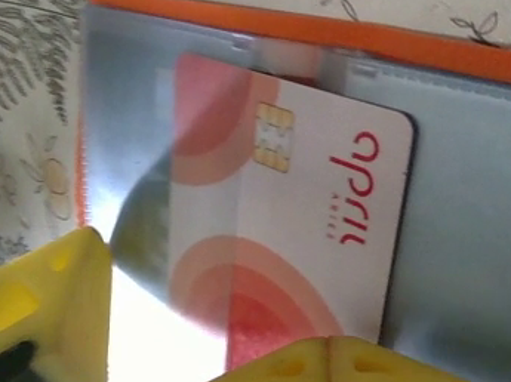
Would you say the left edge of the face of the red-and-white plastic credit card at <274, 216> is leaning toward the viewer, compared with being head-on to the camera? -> No
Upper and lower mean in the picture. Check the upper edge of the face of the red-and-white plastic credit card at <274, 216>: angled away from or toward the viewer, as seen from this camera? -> Toward the viewer
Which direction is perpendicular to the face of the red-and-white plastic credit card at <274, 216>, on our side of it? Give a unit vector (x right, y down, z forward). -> x=-0.64, y=0.24, z=-0.73
